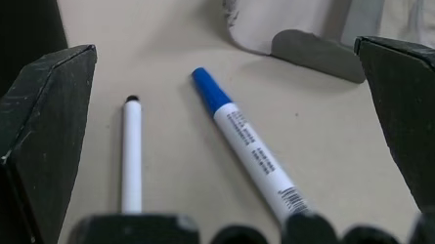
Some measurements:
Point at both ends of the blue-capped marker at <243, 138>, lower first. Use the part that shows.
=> <296, 218> and <196, 68>
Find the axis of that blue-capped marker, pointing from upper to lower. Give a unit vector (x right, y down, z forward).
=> [0.48, 0.74, -0.47]
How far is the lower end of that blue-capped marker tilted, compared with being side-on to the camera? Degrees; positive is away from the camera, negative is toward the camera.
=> -25
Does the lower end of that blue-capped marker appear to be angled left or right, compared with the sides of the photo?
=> right
